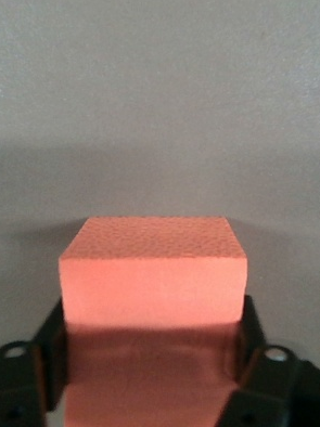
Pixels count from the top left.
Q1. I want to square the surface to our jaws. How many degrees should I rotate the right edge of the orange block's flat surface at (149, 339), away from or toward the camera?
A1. Turn it 4 degrees toward the camera

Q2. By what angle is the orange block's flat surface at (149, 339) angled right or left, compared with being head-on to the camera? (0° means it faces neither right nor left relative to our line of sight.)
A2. 0 degrees

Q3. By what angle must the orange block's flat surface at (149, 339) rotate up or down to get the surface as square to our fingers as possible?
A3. Turn it 5 degrees up

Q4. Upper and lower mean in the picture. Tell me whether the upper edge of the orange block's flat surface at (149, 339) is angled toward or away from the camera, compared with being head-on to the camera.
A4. Toward

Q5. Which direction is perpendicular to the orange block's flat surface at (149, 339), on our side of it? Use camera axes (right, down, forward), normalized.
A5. (0.02, 0.27, -0.96)

